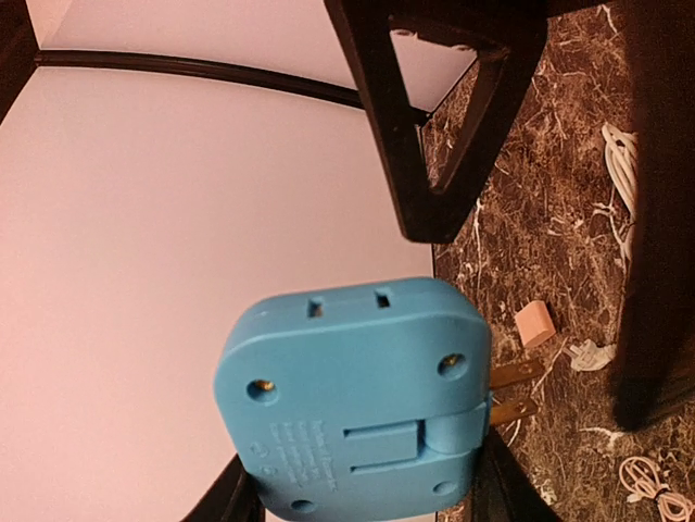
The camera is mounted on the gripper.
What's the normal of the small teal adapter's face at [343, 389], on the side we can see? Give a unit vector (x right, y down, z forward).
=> (0.06, 0.33, -0.94)
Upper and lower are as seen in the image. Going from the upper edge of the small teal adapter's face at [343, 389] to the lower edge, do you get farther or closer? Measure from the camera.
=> farther
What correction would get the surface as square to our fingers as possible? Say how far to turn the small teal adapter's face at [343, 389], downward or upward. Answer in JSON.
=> {"turn": "down", "degrees": 4}
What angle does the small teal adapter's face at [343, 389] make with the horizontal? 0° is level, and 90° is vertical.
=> 80°
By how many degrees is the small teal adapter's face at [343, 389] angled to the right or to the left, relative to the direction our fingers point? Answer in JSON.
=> {"direction": "right", "degrees": 3}
